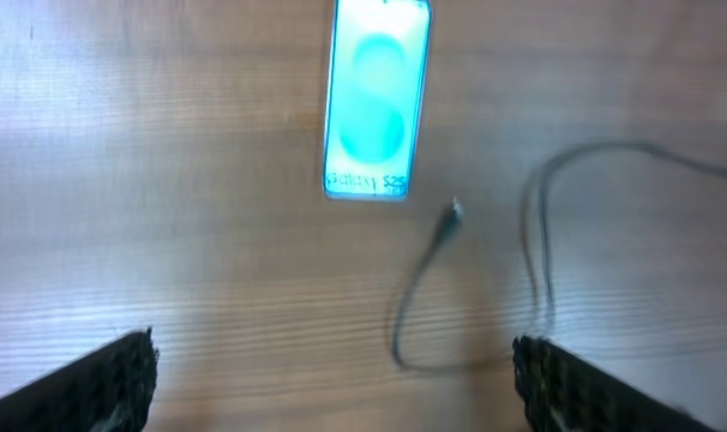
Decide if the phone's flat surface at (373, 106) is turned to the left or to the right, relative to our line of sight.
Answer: To the right.
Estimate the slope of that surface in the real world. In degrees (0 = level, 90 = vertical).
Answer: 1 degree.
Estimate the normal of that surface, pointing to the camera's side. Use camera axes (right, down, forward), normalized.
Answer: x=0.21, y=0.27, z=-0.94
